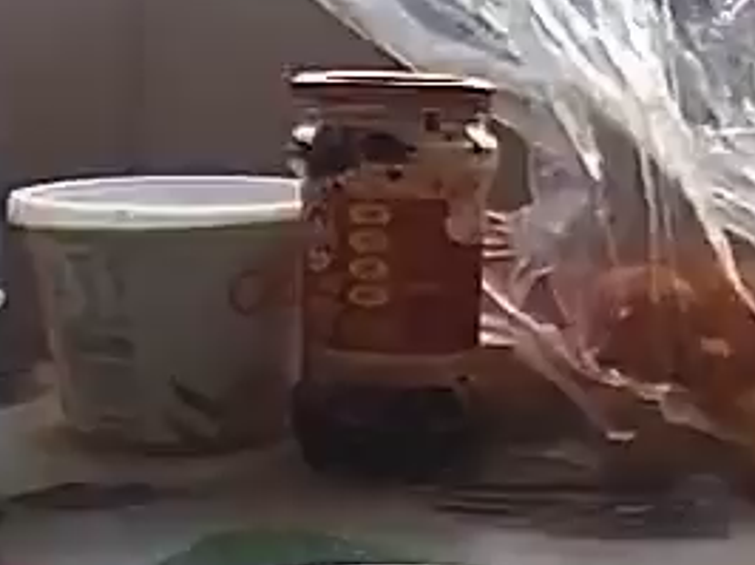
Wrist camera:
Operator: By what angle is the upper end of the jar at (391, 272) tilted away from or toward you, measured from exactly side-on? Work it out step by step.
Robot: Ends: upper (405, 72); lower (376, 474)
Axis, lower to upper (right, down, forward): [0.07, -0.98, -0.16]
Result: 9° toward
